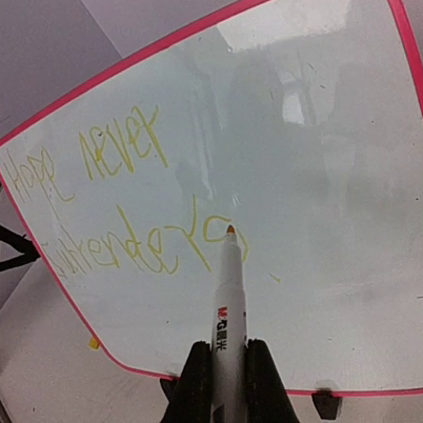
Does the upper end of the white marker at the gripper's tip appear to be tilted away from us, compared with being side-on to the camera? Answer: Yes
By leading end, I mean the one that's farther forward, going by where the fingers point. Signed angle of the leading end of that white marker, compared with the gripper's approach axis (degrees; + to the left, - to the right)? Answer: -1
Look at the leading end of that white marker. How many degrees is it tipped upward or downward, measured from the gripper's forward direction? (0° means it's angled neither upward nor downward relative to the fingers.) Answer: Downward by 1°
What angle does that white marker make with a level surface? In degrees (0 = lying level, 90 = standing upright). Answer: 12°
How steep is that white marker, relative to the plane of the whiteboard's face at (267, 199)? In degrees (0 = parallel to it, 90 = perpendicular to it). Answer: 69°
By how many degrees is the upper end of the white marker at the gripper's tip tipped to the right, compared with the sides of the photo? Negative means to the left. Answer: 1
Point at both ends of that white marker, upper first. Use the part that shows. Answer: (232, 225) and (227, 422)
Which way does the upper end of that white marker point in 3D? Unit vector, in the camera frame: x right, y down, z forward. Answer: x=0.06, y=-0.53, z=0.84
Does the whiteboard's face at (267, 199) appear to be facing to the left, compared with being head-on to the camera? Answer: Yes
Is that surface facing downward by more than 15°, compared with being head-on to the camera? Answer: Yes
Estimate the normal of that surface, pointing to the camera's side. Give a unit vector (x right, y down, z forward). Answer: x=-0.42, y=0.52, z=-0.74
